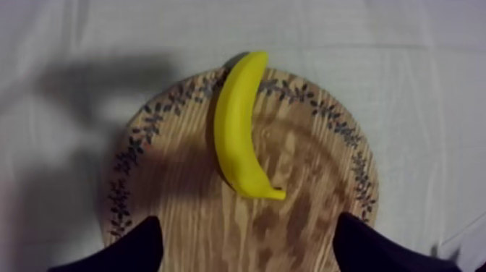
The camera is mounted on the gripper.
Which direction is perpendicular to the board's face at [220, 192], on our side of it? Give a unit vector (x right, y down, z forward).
(0.18, 0.04, -0.98)

